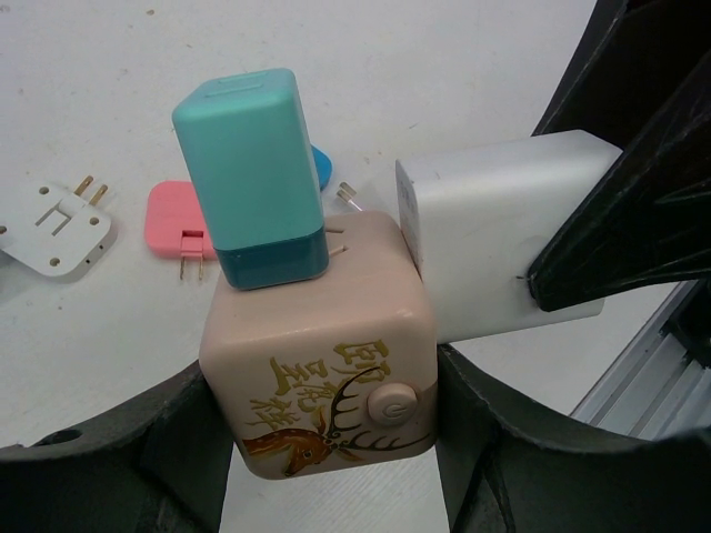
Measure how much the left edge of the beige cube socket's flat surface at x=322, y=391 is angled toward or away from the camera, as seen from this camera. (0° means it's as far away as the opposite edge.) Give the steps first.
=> Normal (right, down, forward): (0.10, 0.47, -0.88)
Result: Toward by 3 degrees
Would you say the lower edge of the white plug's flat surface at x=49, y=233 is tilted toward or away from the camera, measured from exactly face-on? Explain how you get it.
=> Normal (right, down, forward): (0.22, -0.36, -0.91)
Result: Toward
